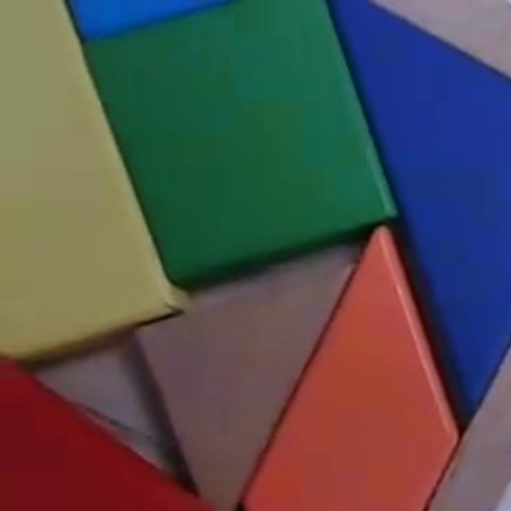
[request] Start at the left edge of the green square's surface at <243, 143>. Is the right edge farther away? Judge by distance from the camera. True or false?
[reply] False.
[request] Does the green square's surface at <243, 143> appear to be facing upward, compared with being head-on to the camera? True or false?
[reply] True.
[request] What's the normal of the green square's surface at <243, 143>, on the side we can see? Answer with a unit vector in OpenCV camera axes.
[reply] x=-0.32, y=-0.17, z=-0.93
